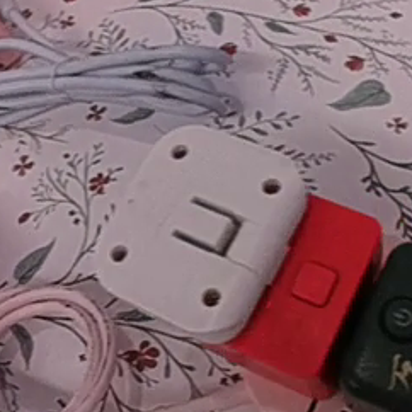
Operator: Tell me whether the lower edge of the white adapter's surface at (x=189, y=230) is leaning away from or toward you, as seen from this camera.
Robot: toward me
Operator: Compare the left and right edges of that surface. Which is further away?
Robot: the left edge
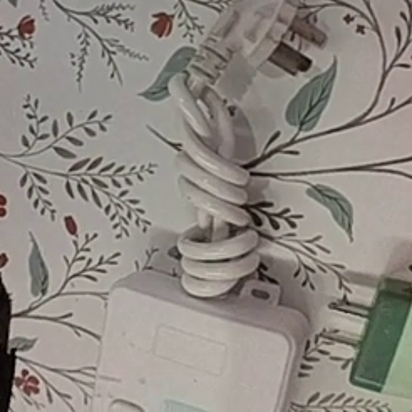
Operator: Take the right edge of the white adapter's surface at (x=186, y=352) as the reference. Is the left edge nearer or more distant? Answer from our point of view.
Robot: more distant
